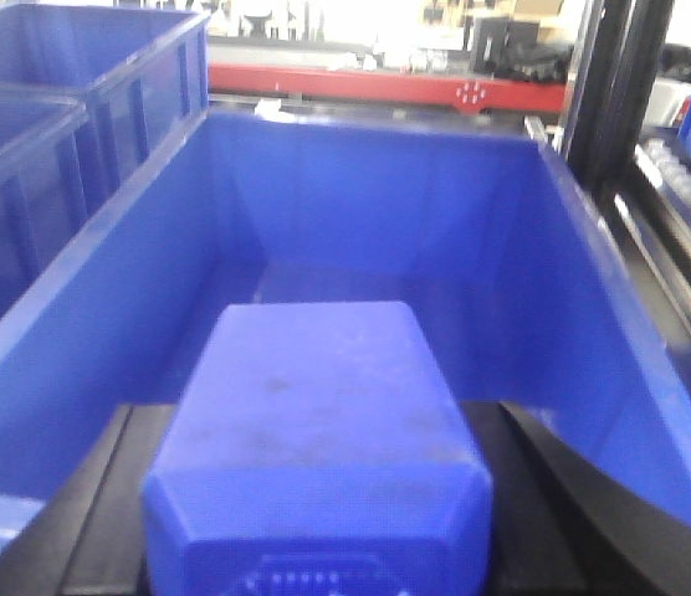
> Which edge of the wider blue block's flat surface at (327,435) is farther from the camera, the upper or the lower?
the upper edge
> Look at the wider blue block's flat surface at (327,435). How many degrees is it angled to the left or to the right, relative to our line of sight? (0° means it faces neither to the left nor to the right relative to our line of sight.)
0°
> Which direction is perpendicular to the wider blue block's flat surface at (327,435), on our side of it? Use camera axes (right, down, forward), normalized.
[0.01, -0.91, -0.42]
